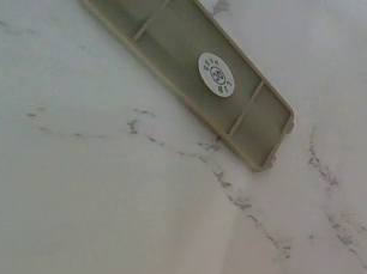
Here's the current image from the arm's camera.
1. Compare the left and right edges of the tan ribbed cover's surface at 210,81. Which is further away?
right
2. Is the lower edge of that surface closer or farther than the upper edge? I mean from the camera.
closer
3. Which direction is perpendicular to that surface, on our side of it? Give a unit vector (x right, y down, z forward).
(0.50, -0.30, -0.81)
